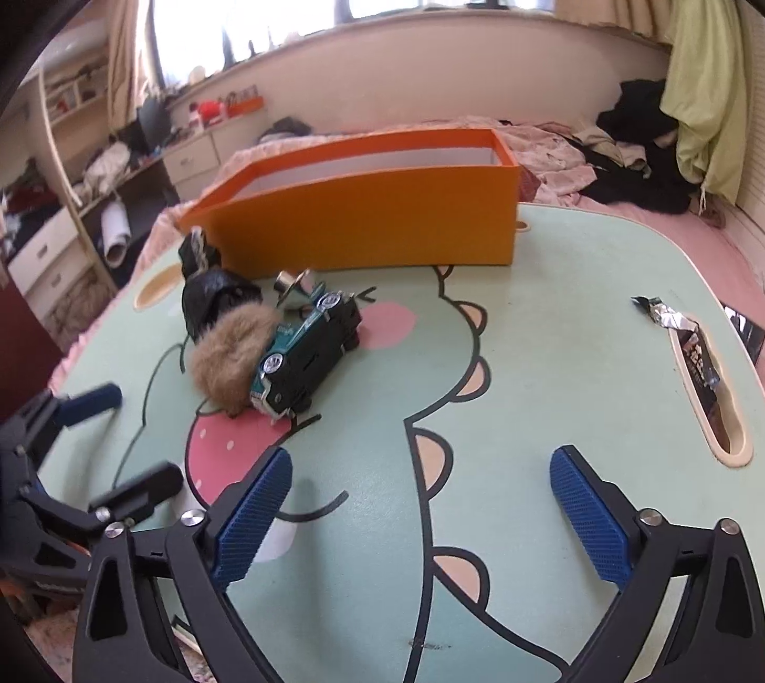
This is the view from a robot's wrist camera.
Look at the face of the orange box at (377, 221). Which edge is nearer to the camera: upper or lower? Upper.
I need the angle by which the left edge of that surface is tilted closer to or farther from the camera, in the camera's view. 11° farther.
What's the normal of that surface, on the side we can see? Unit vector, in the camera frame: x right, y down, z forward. x=-0.14, y=0.77, z=-0.63
